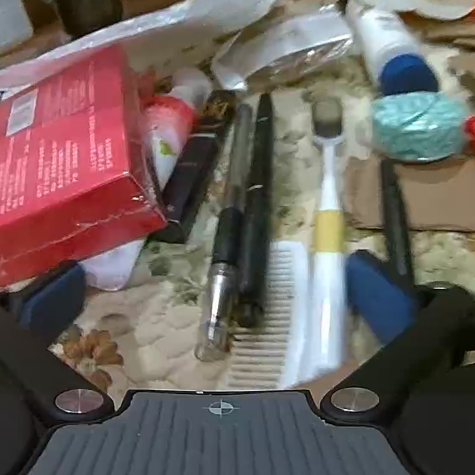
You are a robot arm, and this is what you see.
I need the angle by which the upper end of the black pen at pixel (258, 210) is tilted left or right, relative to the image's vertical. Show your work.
Ends: upper (267, 93); lower (247, 327)
Result: 5° right.
